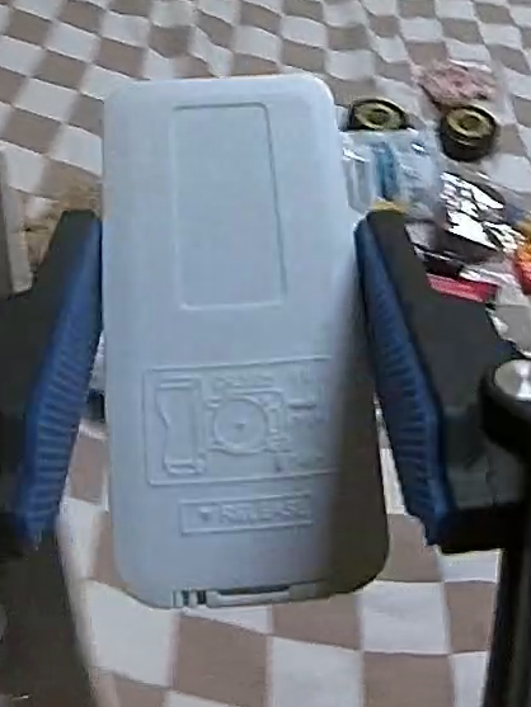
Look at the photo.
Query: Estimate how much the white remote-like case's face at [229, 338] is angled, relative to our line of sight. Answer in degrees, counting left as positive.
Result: -2
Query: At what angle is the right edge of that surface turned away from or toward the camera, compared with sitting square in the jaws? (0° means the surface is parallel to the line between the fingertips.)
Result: Away from the camera by 1 degree.
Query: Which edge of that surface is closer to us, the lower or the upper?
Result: The lower edge.
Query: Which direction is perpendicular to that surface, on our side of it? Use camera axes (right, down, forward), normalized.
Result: [0.08, -0.17, -0.98]
